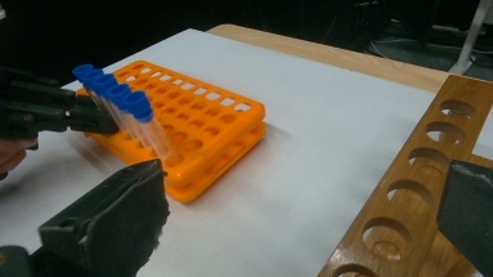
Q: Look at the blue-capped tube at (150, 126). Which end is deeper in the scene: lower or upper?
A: lower
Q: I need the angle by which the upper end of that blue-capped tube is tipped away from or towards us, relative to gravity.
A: towards by 7°
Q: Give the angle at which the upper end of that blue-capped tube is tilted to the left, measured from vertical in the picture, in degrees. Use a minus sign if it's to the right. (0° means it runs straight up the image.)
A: 29
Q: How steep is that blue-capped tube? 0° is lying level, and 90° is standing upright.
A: 83°
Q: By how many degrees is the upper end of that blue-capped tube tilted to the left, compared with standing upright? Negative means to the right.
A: 1
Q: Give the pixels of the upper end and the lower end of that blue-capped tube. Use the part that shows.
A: (131, 92) and (168, 158)
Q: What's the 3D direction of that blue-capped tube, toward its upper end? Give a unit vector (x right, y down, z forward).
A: [-0.13, -0.67, -0.73]
